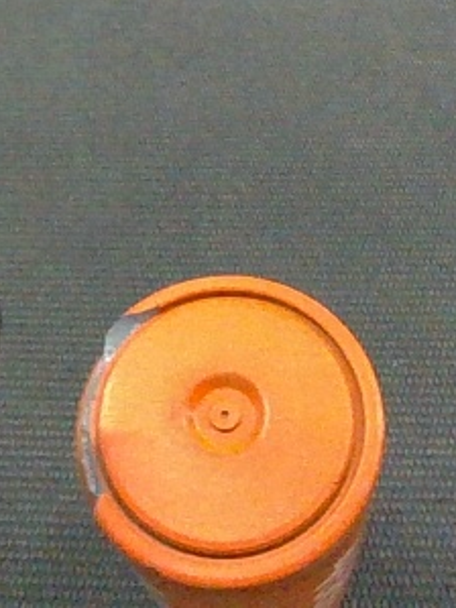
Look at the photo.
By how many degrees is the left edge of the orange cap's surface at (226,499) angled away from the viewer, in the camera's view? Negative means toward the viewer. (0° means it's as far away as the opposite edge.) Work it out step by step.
Normal (right, down, forward): x=-0.02, y=-0.46, z=-0.89
Result: 1
